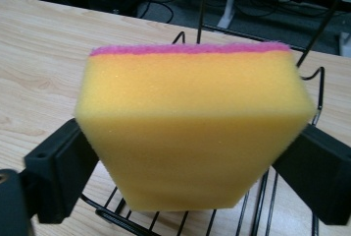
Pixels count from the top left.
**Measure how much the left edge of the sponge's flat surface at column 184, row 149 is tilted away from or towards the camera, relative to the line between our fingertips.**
1° towards

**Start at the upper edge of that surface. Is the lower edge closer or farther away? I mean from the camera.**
Farther away

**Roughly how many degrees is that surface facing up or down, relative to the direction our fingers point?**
35° down

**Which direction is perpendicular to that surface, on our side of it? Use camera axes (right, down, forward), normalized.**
[0.04, 0.80, -0.59]

